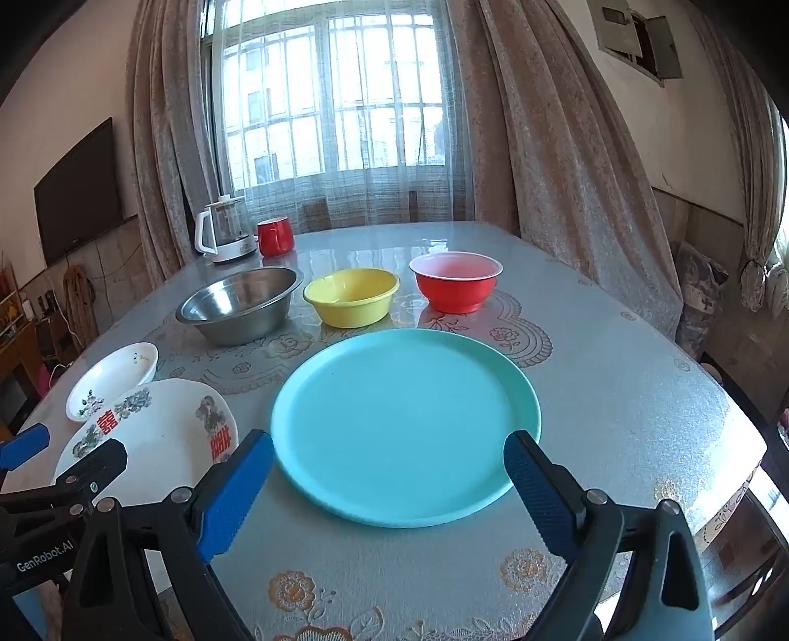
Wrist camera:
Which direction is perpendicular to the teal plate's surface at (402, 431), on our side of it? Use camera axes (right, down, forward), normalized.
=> x=-0.05, y=-0.88, z=-0.48
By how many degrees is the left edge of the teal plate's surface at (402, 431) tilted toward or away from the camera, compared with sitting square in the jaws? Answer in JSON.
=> {"direction": "away", "degrees": 3}
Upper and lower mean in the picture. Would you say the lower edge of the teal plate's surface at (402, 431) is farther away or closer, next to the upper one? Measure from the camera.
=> Closer.
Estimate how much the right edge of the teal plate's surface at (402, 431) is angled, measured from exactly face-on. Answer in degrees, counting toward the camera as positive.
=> 2
